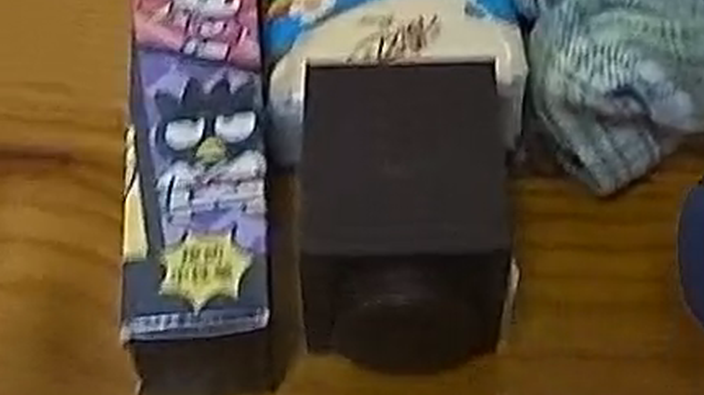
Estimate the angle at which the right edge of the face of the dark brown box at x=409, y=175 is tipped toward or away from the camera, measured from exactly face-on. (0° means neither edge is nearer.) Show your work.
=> Normal (right, down, forward): (-0.05, -0.60, -0.80)
Result: Toward by 1°.
